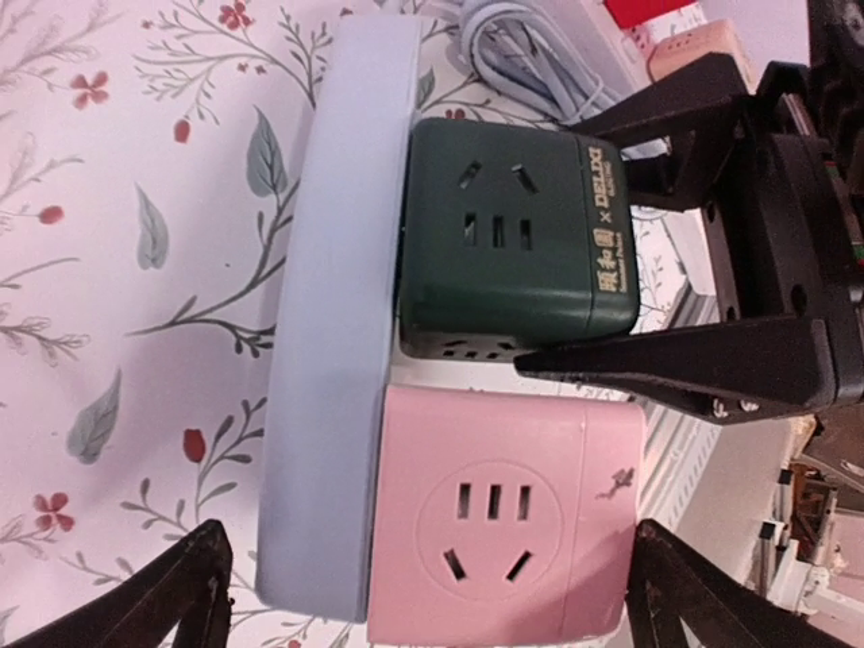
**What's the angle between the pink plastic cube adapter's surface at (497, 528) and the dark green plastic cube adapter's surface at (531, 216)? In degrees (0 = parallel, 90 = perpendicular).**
3°

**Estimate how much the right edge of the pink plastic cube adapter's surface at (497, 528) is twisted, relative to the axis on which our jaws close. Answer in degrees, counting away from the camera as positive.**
4

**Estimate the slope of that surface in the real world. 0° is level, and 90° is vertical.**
33°

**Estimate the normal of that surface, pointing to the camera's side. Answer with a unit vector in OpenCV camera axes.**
[0.07, -0.20, -0.98]

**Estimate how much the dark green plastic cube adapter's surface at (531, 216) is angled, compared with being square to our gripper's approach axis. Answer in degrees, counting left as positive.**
-3

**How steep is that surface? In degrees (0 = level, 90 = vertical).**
35°

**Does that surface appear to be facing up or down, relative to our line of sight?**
Up

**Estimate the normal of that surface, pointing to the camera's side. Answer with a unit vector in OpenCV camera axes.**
[0.05, -0.24, -0.97]

